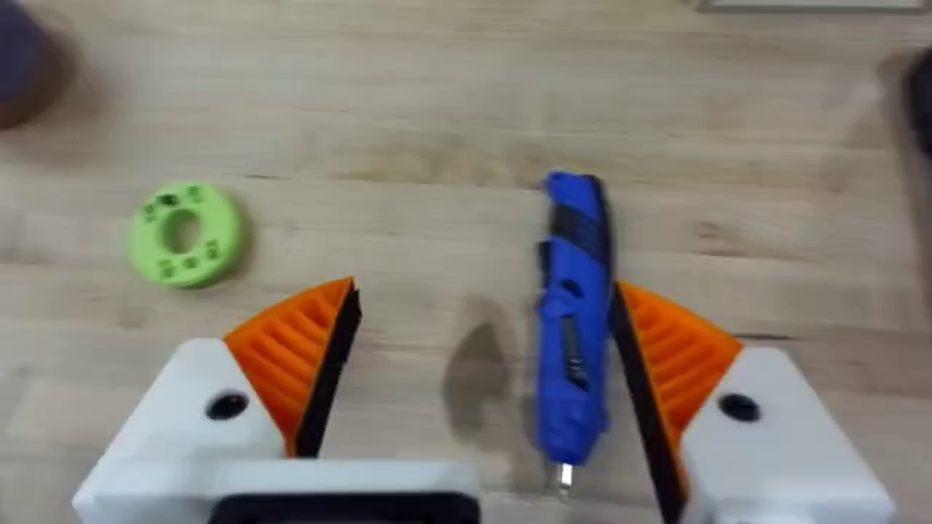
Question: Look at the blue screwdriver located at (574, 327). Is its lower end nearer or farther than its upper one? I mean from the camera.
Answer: Nearer.

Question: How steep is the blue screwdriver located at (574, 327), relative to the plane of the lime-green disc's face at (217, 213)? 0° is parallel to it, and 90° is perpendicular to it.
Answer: 3 degrees.

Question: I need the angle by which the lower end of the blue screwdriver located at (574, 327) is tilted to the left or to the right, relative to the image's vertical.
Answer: To the left by 3 degrees.

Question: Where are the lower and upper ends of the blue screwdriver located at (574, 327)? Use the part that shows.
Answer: (566, 494) and (581, 172)

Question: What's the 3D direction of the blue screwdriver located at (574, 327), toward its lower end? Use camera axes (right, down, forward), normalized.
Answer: x=-0.10, y=0.96, z=-0.26

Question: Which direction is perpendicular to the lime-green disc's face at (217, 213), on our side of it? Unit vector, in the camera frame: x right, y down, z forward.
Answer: x=-0.09, y=-0.22, z=-0.97

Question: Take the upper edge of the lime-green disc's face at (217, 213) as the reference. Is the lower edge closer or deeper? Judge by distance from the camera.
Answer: Closer.

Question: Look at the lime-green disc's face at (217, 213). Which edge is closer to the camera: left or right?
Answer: The right edge.

